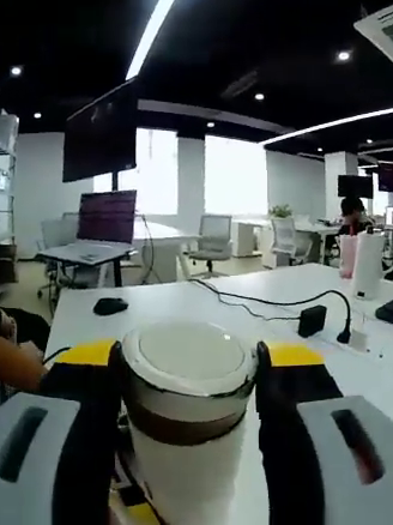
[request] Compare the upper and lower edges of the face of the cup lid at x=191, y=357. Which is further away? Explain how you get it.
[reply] Normal (right, down, forward): [0.10, -0.91, -0.39]
Result: Upper.
